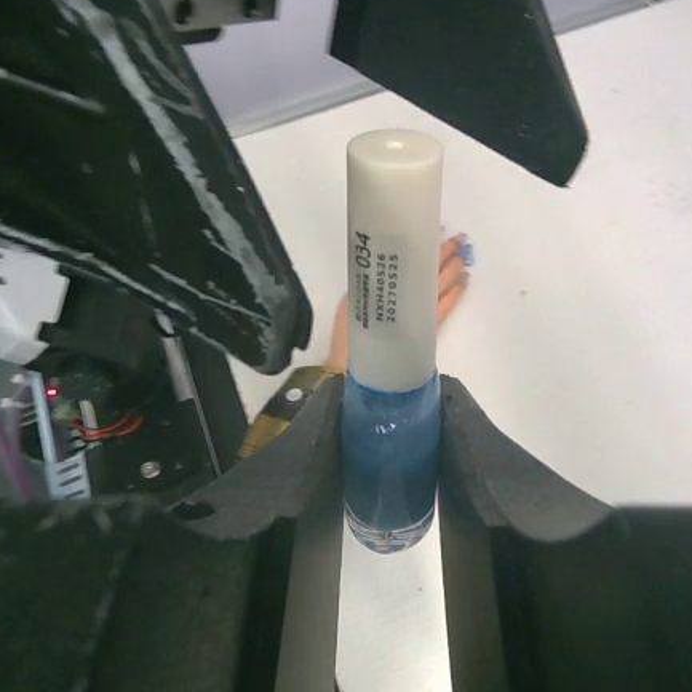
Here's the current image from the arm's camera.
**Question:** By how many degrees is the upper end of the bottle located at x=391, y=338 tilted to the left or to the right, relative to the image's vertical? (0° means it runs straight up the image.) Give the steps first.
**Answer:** Ends: upper x=394, y=130; lower x=389, y=552
Result: right by 1 degree

